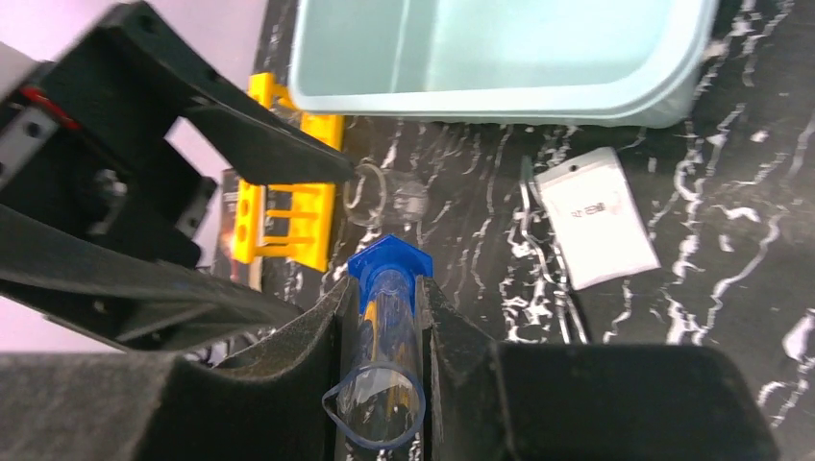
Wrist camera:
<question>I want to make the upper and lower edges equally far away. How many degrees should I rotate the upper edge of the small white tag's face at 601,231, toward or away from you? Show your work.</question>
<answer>Normal (right, down, forward): (-0.52, 0.00, -0.85)
Result: 0 deg</answer>
